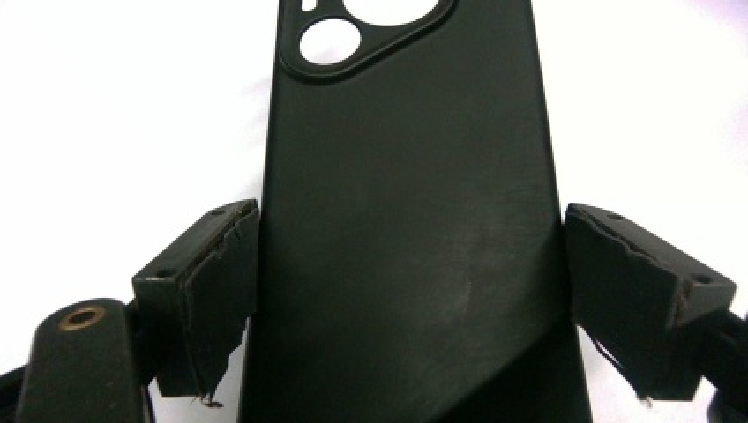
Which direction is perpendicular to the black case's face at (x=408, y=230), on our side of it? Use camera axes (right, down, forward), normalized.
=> x=-0.02, y=-0.30, z=-0.95
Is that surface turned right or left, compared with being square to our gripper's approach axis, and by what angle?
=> Left by 1°.
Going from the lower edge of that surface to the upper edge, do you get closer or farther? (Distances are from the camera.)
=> Farther.
